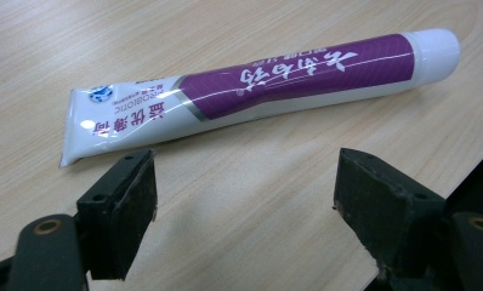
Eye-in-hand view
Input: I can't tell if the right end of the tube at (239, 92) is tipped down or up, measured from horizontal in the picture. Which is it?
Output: Up.
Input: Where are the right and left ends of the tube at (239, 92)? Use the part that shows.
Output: (459, 46) and (49, 134)
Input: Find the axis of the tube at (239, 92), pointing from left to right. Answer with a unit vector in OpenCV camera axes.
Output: [0.98, -0.20, -0.02]
